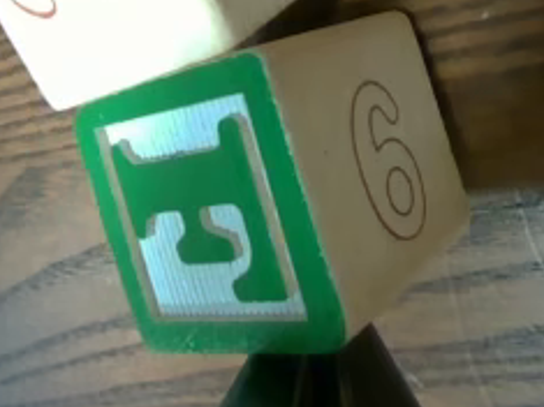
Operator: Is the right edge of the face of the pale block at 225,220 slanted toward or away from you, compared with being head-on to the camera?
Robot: Toward me.
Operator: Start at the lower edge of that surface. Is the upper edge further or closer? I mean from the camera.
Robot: Closer.
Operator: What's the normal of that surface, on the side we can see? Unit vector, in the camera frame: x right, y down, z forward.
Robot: x=-0.53, y=0.37, z=-0.76
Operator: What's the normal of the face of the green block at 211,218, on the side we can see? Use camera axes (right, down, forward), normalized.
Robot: x=-0.54, y=0.36, z=-0.76
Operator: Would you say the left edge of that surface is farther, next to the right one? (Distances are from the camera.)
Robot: Yes.
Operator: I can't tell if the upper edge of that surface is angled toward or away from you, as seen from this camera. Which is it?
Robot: Toward me.
